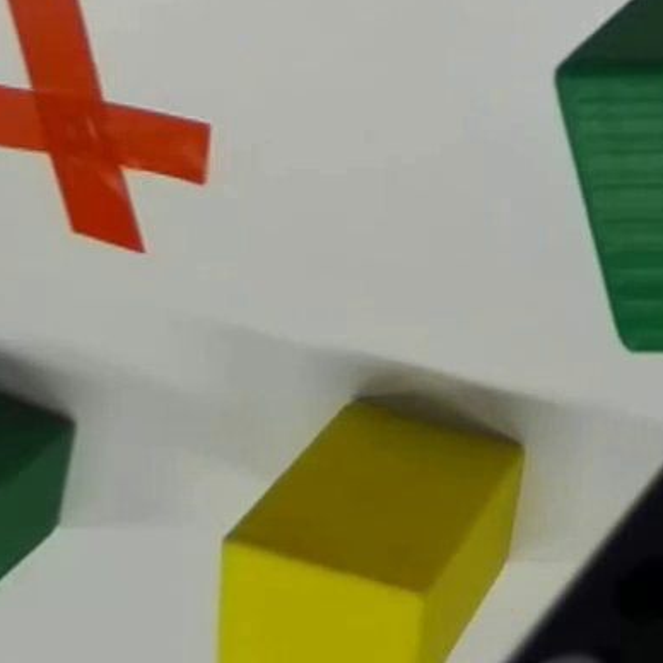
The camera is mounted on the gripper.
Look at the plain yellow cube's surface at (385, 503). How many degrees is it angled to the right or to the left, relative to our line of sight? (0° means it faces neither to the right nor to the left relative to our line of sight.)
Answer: 0 deg
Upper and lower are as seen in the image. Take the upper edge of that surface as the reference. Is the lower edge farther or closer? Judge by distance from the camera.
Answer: closer
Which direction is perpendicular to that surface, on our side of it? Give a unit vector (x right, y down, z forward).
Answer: [0.00, -0.74, -0.67]
